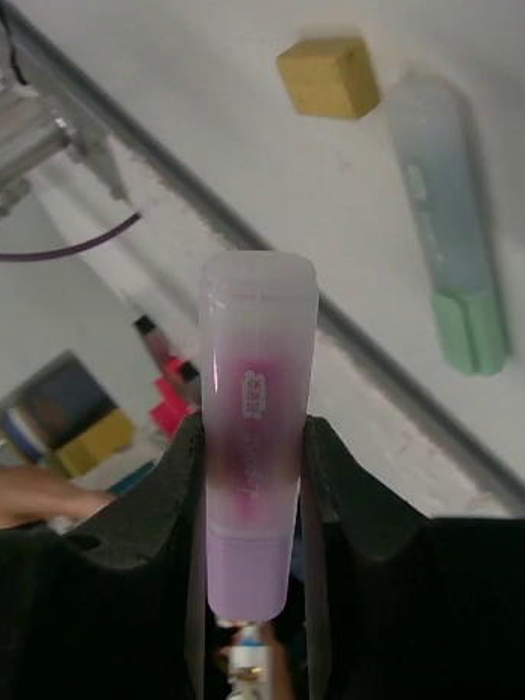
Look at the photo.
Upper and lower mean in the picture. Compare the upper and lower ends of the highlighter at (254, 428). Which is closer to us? Upper
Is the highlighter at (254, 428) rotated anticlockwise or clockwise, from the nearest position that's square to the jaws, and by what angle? 2 deg clockwise
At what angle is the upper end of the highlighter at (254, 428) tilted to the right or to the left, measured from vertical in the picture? 2 deg right
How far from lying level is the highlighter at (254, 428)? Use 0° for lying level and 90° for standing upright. 27 deg
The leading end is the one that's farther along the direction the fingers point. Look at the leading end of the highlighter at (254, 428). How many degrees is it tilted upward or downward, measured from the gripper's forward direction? 72 deg up
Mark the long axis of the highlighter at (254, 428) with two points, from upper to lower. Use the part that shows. (259, 251) and (248, 620)
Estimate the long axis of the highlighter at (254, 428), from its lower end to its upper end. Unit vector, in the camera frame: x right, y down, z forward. [0.03, -0.85, -0.52]
